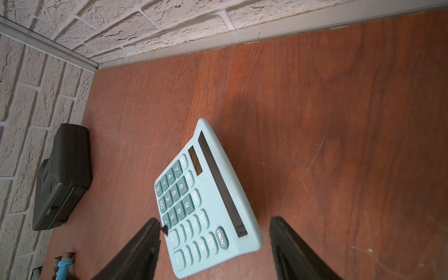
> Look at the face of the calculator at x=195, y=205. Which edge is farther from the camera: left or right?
The left edge.
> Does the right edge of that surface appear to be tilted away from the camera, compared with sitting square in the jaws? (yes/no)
No.
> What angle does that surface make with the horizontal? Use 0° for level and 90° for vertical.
6 deg.
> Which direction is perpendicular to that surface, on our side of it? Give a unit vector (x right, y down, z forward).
(-0.58, -0.09, -0.81)
